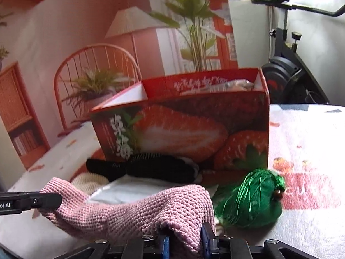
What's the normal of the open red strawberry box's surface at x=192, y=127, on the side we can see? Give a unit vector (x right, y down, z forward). (-0.34, 0.43, -0.84)
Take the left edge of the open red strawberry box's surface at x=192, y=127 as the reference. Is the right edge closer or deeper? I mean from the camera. closer
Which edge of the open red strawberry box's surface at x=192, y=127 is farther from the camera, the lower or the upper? lower
